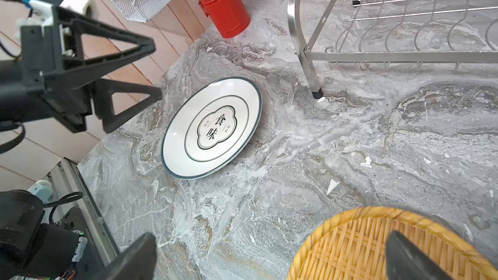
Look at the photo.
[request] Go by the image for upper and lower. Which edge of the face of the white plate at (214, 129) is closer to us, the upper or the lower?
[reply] the lower edge
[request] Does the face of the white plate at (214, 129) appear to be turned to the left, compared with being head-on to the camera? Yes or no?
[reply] yes
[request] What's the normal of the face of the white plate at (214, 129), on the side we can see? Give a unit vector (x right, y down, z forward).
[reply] [-0.44, -0.54, -0.72]
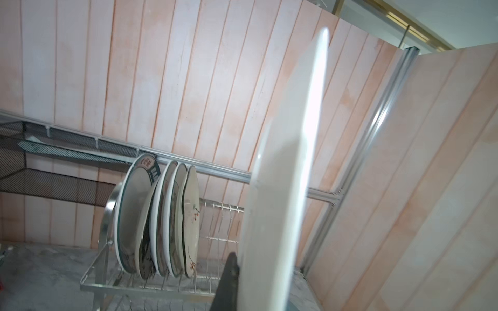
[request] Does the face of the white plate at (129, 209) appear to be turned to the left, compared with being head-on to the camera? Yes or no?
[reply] no
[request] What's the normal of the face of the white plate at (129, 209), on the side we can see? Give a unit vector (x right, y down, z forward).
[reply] [0.97, -0.04, 0.23]
